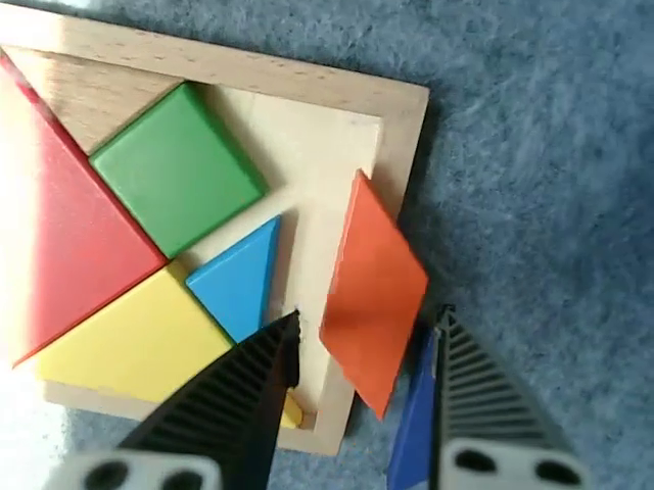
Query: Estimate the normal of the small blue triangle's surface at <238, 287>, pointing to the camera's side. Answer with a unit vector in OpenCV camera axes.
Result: [-0.03, 0.34, -0.94]
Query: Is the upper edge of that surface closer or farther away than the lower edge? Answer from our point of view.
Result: Closer.
